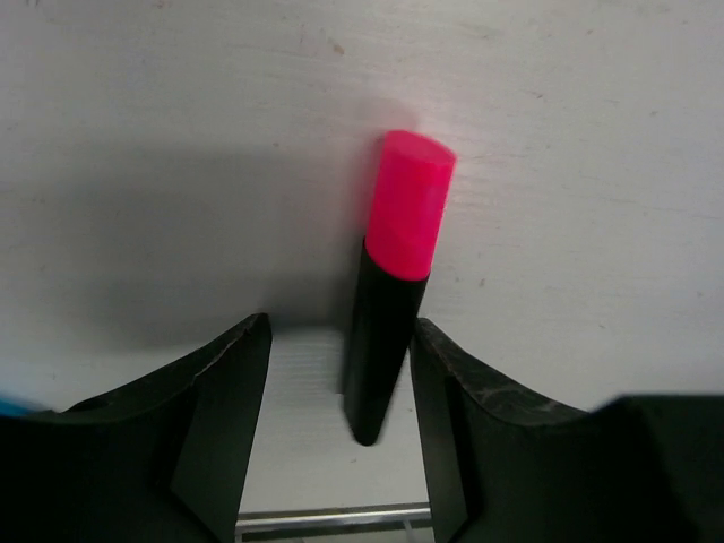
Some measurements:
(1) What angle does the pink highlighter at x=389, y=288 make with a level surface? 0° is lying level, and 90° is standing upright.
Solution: 3°
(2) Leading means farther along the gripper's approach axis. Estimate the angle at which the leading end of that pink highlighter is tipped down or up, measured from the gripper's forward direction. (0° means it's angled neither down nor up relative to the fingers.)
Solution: up by 73°
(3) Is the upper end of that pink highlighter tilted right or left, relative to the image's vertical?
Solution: right
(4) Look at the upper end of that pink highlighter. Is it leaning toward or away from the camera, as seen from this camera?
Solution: toward
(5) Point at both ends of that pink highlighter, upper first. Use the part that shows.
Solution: x=421, y=134 and x=357, y=443
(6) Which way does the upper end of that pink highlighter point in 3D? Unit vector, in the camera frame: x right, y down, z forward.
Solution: x=0.13, y=-0.83, z=-0.55
